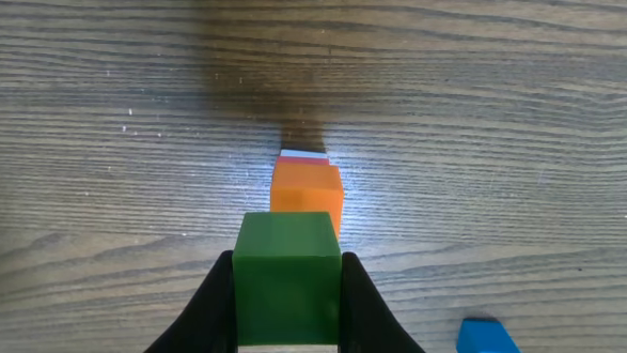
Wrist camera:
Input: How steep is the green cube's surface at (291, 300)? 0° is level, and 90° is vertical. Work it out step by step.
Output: Normal (right, down, forward): (0.08, 0.15, -0.99)
Up: (0.02, 0.35, -0.94)
Result: 12°
